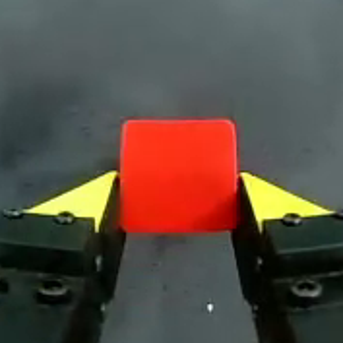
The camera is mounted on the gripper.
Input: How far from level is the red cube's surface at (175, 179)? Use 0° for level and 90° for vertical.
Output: 5°.
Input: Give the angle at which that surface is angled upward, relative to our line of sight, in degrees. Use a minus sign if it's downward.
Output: 5
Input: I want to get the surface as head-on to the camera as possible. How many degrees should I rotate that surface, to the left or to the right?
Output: Turn it 2° to the right.
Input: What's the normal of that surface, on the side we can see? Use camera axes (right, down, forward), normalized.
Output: (-0.04, -0.10, -0.99)
